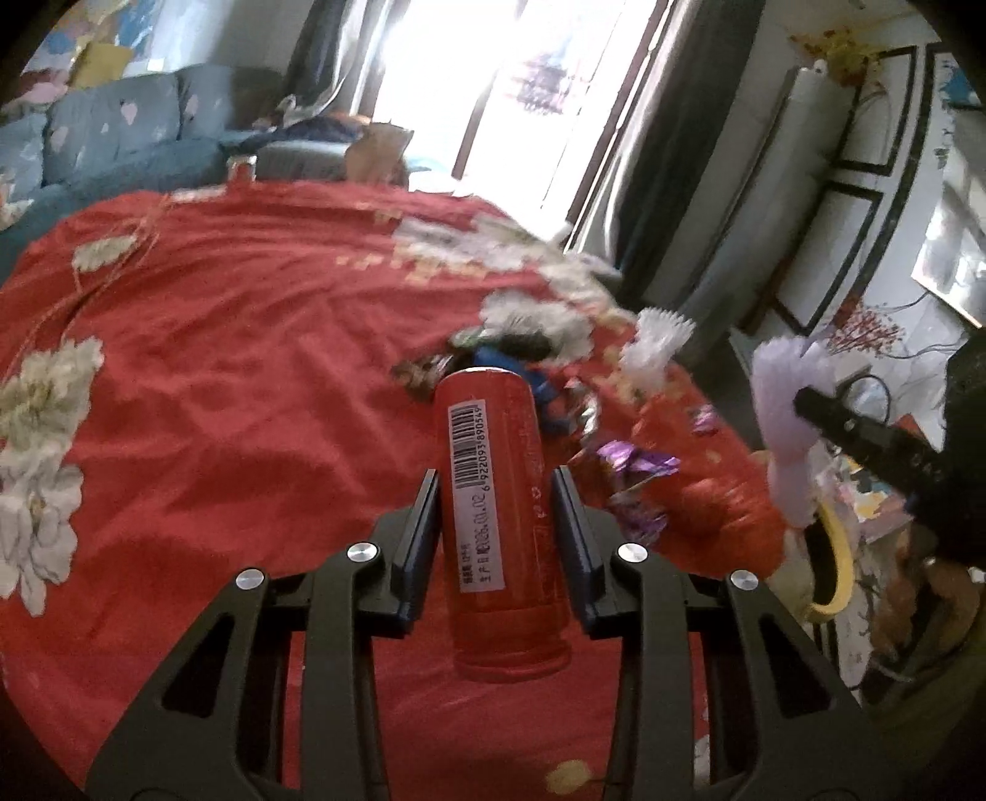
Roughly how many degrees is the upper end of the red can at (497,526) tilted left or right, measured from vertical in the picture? Left by 6 deg.
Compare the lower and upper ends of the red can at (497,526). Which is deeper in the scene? Upper.
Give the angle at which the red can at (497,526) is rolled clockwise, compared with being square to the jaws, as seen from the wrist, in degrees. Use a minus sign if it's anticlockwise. -8
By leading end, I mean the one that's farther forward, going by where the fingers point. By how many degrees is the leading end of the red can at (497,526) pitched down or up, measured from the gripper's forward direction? Up by 47 deg.
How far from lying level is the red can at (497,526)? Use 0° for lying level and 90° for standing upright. 18 deg.
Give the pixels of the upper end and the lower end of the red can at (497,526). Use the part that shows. (480,366) and (514,682)
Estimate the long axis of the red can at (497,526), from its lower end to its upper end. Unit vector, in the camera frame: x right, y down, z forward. (-0.10, -0.89, 0.44)
